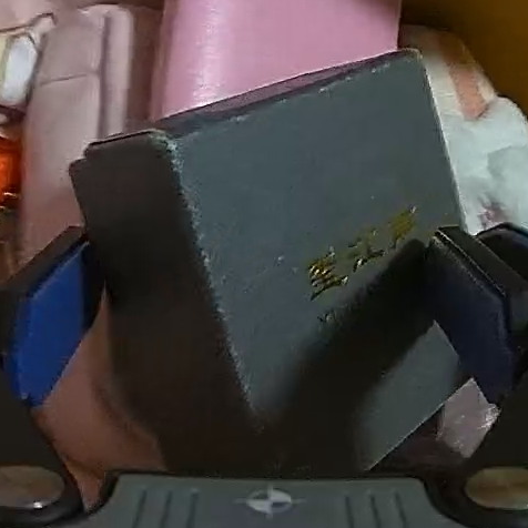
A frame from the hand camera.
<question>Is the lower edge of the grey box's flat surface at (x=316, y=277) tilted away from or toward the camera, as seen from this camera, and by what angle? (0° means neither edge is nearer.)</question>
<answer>away by 1 degree</answer>
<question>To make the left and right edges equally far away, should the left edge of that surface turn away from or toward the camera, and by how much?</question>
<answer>turn it away from the camera by 44 degrees</answer>
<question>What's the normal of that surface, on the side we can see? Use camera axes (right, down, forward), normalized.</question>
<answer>x=0.64, y=0.01, z=-0.77</answer>
